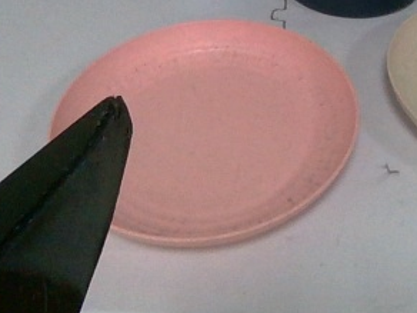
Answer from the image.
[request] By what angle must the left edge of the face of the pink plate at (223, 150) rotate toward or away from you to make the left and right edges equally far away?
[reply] turn it toward me by 4°
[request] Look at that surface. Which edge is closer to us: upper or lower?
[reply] lower
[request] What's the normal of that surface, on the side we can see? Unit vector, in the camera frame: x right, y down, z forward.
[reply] [-0.07, -0.67, -0.74]
